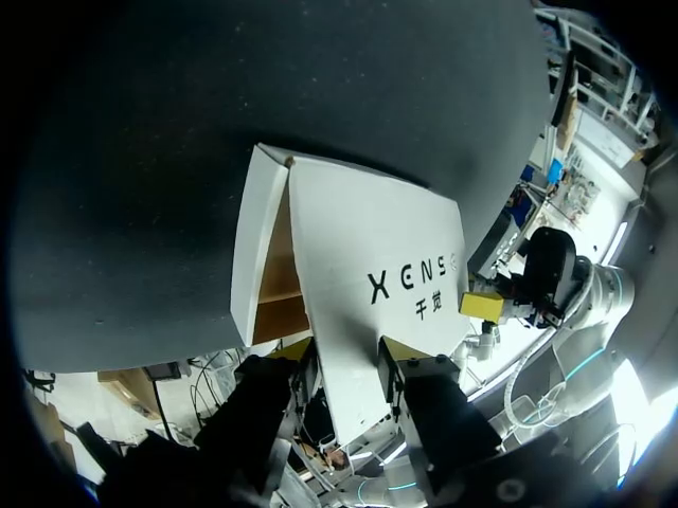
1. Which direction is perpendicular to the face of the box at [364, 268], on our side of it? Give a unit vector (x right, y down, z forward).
x=0.67, y=-0.04, z=-0.74
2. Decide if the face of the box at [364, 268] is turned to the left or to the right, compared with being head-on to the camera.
right
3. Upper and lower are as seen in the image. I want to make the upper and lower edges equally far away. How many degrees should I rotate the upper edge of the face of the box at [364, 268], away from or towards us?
0°
